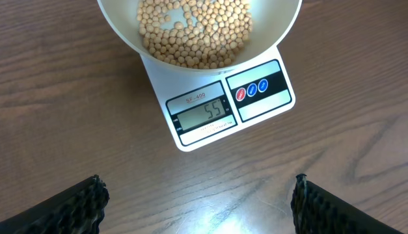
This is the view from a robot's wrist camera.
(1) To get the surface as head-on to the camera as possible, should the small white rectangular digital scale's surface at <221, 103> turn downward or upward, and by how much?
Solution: Turn it 4° down
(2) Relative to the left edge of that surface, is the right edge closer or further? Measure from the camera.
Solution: Further
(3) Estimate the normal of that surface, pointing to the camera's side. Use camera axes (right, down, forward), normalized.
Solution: [0.12, 0.00, -0.99]
